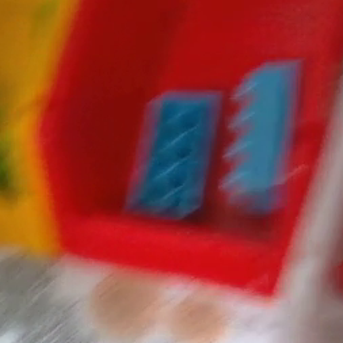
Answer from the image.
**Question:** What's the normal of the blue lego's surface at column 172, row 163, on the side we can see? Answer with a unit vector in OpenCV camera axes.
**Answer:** x=-0.14, y=-0.39, z=-0.91

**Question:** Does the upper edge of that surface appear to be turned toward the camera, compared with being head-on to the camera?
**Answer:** No

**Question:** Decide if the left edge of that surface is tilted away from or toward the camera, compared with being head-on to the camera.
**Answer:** Away

